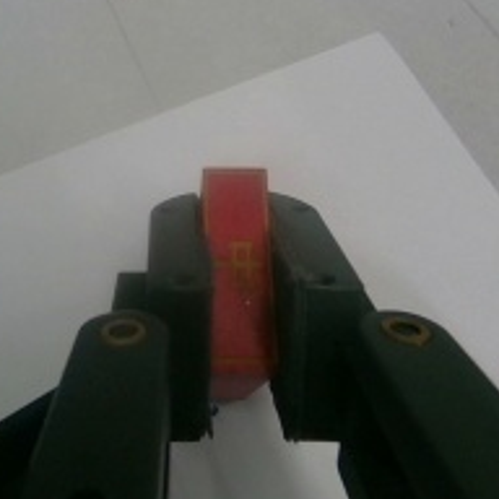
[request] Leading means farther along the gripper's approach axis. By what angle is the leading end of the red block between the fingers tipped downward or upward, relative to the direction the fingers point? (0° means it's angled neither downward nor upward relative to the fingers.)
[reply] 48° up.
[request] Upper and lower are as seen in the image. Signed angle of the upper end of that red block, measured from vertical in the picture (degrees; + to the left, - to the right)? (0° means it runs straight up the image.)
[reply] 4
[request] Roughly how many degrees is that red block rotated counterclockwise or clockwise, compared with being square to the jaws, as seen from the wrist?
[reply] 1° CCW.
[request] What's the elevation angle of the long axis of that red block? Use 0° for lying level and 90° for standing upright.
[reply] 1°.
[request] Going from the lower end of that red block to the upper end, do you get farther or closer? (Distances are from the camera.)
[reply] Farther.
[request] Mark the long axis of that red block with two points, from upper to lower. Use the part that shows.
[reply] (234, 169) and (249, 398)
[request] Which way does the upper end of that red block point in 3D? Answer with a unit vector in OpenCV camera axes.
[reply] [-0.06, -0.94, 0.33]
